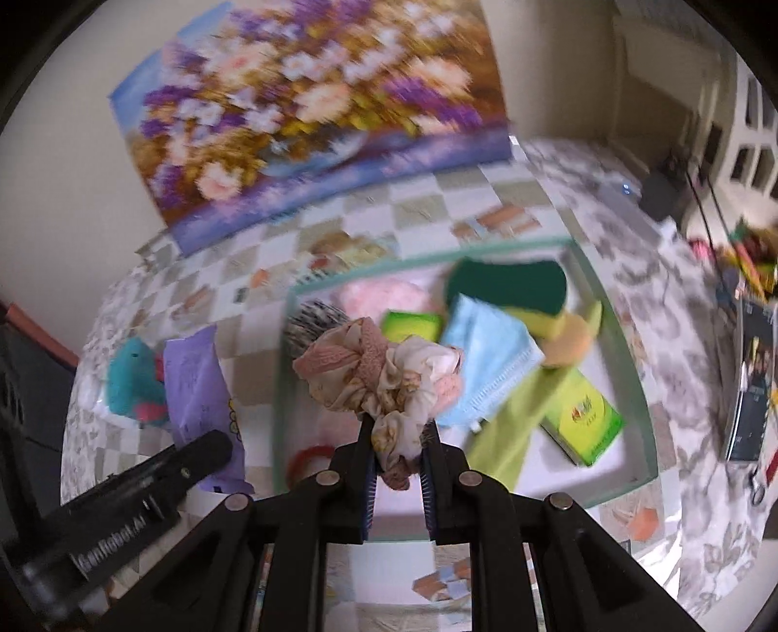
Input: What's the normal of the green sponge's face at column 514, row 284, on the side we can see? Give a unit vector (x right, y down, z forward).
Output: [-0.35, -0.70, -0.63]
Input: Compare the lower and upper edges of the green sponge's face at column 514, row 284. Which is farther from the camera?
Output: the upper edge
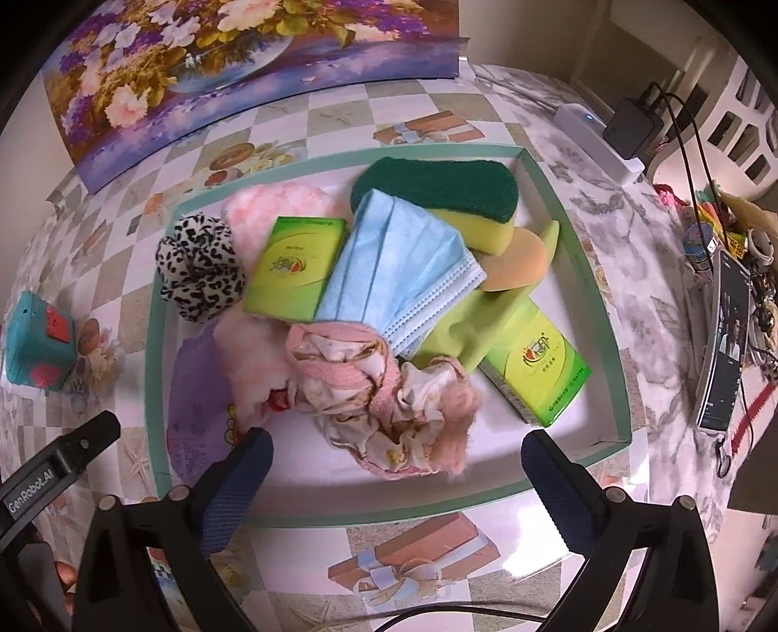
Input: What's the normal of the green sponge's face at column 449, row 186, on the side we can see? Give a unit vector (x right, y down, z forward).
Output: [-0.17, -0.55, -0.81]
